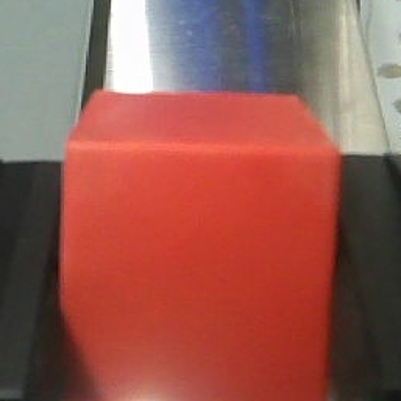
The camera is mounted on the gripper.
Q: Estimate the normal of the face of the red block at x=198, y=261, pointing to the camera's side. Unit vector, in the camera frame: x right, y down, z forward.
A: x=0.06, y=0.38, z=-0.92
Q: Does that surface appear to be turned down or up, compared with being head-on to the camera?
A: down
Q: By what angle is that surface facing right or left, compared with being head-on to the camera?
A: 4° right
